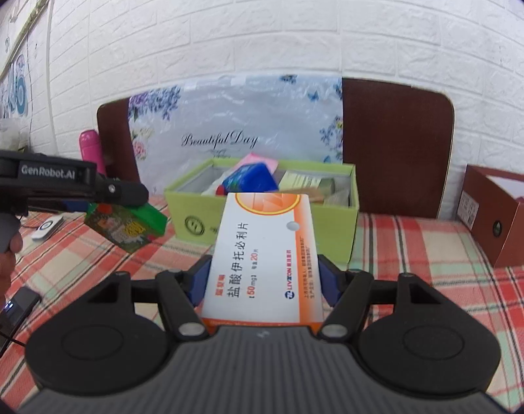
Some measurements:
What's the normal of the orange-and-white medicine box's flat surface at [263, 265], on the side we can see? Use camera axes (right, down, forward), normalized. [-0.04, -0.75, -0.66]
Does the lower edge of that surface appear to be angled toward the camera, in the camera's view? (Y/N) Y
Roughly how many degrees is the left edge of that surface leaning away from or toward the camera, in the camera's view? 3° away from the camera.
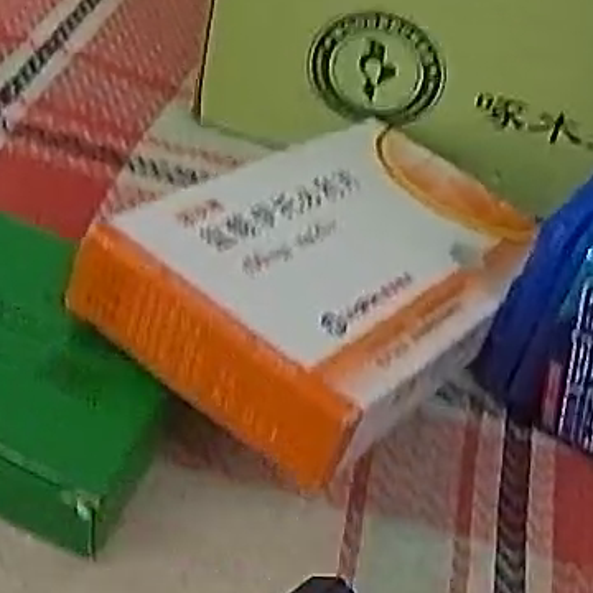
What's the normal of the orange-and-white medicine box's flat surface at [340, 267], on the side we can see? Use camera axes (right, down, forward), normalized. [0.34, -0.78, -0.53]
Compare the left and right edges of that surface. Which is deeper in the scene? The right edge.
